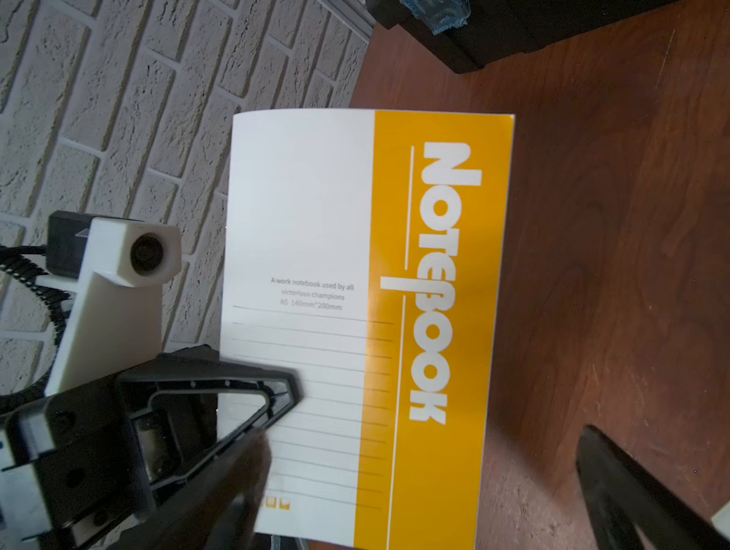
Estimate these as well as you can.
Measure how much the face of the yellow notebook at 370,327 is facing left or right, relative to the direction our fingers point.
left by 11°

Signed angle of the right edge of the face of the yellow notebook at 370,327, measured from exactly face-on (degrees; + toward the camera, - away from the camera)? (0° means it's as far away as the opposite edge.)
21

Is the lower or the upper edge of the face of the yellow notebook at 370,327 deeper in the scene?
the lower edge

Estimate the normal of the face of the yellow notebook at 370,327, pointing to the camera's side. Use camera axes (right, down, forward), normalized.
x=-0.36, y=0.08, z=-0.93

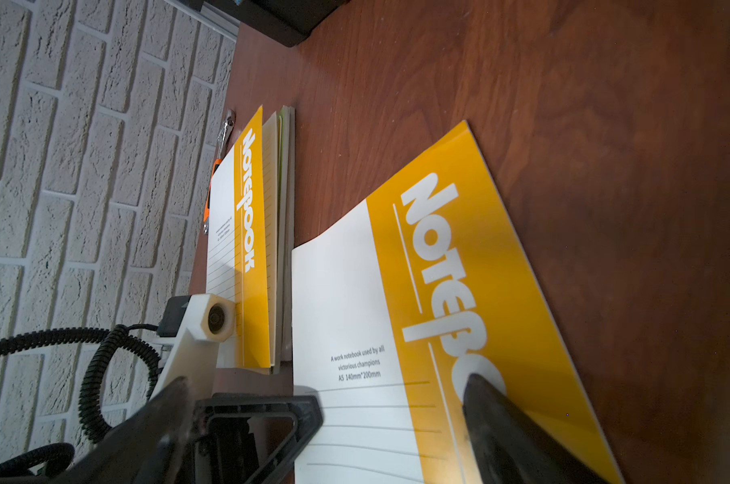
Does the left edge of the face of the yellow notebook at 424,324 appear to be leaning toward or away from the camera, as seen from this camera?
away from the camera

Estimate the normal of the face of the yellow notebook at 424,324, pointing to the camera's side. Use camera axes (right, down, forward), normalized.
x=-0.71, y=-0.16, z=-0.69

